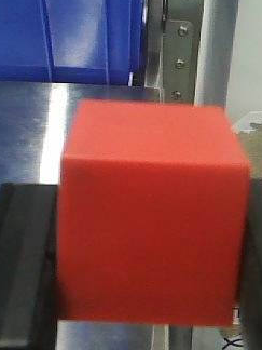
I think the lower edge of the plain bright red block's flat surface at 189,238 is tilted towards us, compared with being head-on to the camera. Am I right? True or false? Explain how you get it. Normal (right, down, forward): [0.03, 0.53, -0.85]
Result: False.
